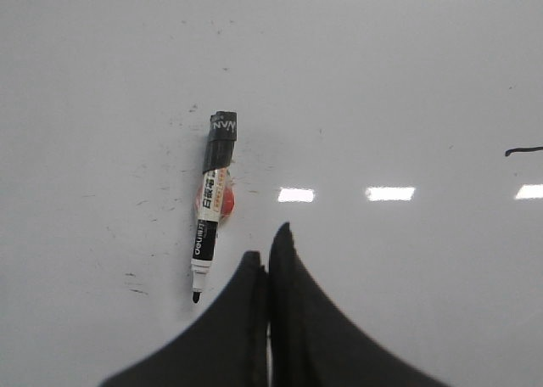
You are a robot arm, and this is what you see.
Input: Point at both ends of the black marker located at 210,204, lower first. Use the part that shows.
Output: 194,302 and 225,110
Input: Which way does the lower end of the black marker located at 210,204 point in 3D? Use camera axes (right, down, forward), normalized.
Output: x=-0.15, y=0.99, z=-0.03
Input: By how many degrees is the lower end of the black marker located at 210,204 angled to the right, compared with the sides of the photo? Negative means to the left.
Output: -9
